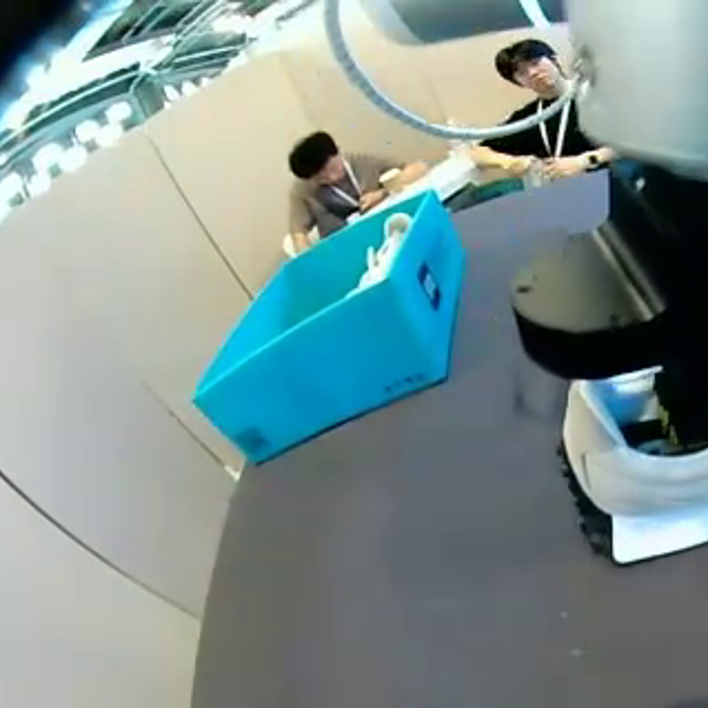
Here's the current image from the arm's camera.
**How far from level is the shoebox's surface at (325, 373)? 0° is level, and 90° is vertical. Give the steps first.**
Normal (right, down, forward): x=-0.17, y=0.58, z=-0.80
Up: x=-0.54, y=-0.74, z=-0.39
Result: 88°

